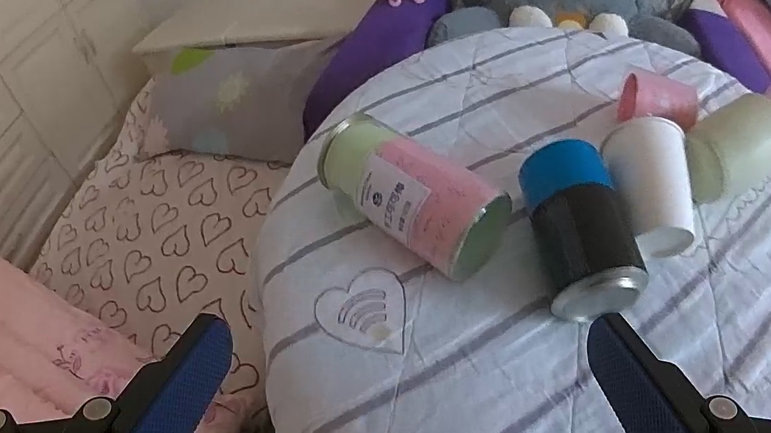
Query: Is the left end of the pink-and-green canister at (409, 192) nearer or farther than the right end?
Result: Farther
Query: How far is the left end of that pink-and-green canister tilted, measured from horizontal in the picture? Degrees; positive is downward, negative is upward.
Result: -37
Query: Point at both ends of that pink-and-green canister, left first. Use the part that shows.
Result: (326, 130) and (493, 254)
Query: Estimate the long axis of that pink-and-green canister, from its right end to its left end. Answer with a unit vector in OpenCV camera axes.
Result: x=-0.68, y=-0.55, z=0.48
